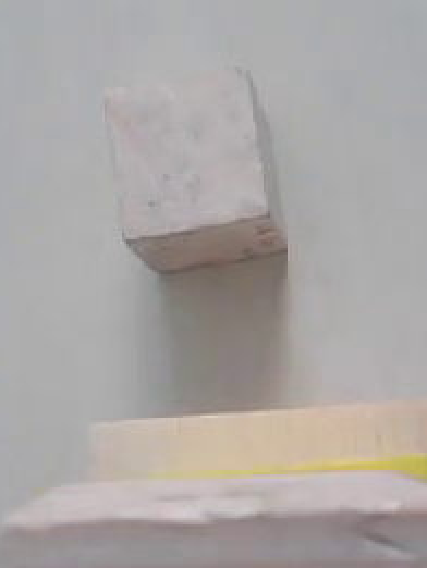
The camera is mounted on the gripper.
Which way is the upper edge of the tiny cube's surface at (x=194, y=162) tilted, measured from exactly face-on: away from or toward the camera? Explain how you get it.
Normal (right, down, forward): (-0.19, -0.23, -0.95)
Result: away from the camera
